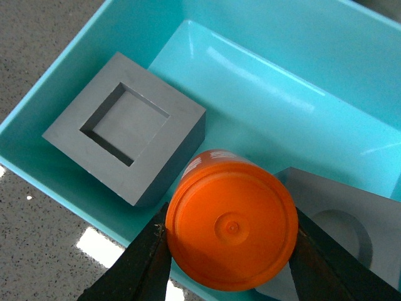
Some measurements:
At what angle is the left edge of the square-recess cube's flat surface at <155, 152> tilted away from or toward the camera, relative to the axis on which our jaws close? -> 0 deg.
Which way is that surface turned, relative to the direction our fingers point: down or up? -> Up.
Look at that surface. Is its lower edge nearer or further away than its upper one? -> Nearer.
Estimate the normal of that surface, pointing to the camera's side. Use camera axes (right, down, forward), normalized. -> x=0.00, y=-0.25, z=-0.97
